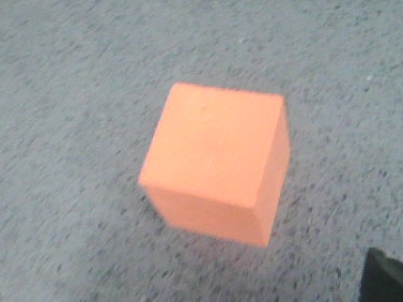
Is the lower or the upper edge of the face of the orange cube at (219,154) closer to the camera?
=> The lower edge
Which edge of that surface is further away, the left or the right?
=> The left edge
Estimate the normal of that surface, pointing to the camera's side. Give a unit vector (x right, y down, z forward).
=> [-0.20, -0.47, -0.86]
